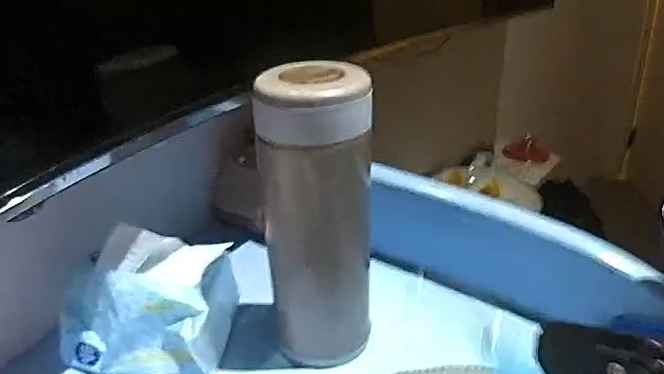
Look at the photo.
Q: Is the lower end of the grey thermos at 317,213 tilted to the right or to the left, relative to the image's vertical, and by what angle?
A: Right by 3 deg.
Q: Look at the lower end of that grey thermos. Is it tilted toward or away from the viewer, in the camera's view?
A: Away.
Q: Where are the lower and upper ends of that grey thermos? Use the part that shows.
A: 329,367 and 310,59
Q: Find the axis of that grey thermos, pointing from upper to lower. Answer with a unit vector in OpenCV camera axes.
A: x=0.04, y=0.88, z=0.48
